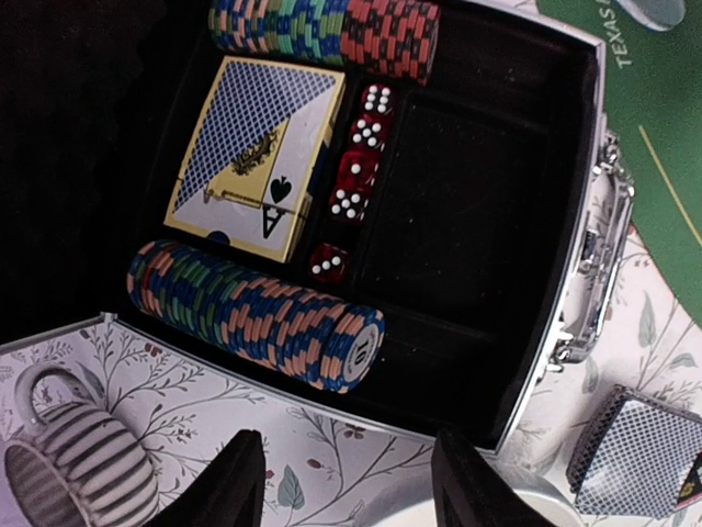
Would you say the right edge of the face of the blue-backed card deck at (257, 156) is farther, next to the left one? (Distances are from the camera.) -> No.
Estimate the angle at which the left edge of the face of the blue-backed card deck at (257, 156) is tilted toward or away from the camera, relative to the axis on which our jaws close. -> 5 degrees away.
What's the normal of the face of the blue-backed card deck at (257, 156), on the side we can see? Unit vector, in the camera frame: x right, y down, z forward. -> (-0.09, -0.03, -1.00)
